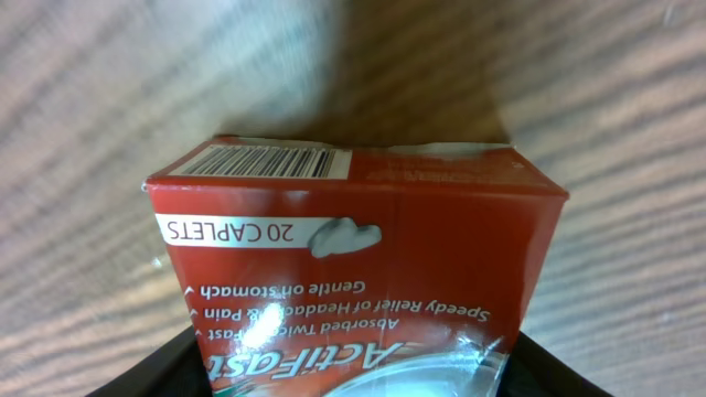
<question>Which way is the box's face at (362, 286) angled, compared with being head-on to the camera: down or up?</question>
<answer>Down</answer>
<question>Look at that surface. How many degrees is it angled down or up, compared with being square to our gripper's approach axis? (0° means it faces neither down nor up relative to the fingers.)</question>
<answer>0 degrees</answer>
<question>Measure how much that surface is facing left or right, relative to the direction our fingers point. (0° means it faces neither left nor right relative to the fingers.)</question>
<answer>Right by 1 degree</answer>
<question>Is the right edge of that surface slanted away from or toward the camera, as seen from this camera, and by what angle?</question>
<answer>Away from the camera by 3 degrees</answer>
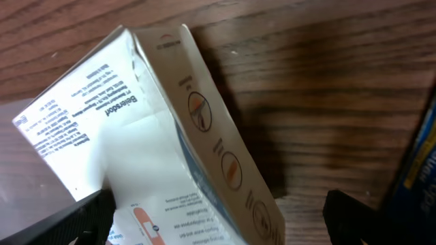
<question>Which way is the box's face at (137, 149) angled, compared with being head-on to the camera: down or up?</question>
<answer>Down</answer>
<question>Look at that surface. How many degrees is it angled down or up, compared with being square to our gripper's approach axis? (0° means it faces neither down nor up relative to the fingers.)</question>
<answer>Up by 5 degrees</answer>
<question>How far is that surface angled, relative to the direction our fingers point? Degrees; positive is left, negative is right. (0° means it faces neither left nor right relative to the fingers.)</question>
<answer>16</answer>
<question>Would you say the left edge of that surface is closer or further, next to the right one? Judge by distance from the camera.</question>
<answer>Further</answer>
